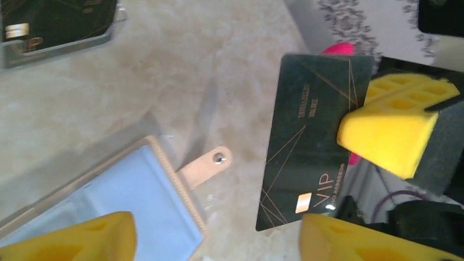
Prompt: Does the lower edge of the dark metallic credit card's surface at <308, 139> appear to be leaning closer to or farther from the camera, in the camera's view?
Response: farther

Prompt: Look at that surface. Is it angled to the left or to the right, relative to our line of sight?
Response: right

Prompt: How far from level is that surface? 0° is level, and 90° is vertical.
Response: 44°

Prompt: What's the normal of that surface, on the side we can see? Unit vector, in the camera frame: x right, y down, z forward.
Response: x=0.45, y=0.36, z=-0.82

